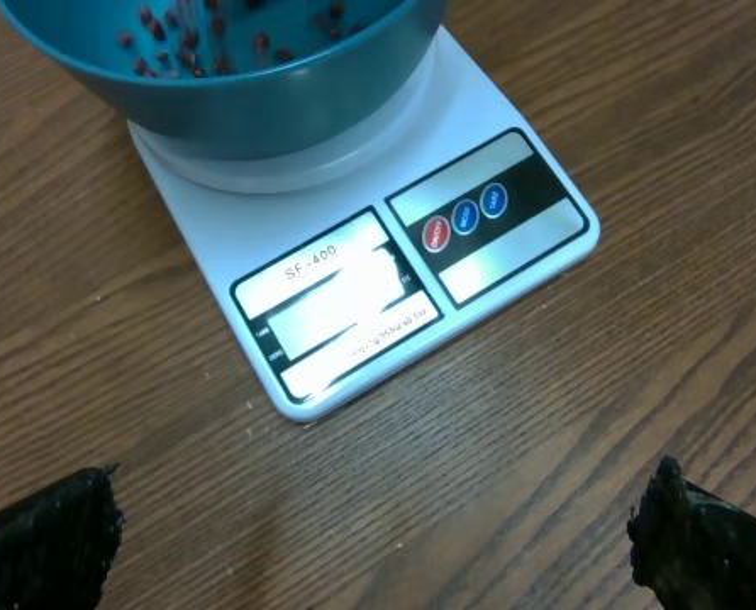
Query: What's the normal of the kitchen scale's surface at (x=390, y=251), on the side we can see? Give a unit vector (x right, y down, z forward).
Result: x=-0.02, y=-0.26, z=-0.96
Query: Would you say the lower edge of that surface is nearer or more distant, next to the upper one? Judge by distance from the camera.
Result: nearer
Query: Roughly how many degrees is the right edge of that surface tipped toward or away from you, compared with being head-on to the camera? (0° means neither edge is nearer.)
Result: 0°
